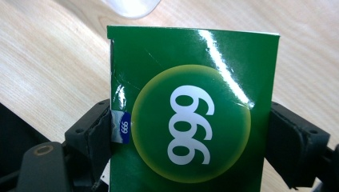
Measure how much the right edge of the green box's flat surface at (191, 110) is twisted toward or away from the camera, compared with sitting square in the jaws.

2° toward

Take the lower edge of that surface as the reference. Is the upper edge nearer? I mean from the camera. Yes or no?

Yes

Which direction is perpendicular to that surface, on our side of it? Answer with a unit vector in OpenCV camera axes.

(-0.02, 0.12, -0.99)

